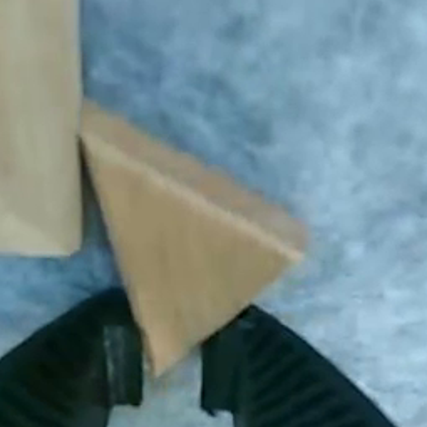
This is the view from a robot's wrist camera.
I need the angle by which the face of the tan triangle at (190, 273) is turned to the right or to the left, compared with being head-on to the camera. right by 3 degrees
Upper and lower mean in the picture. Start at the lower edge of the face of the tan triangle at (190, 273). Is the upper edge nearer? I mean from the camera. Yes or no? yes
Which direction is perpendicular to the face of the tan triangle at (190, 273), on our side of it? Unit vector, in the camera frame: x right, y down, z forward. x=0.06, y=0.68, z=-0.73
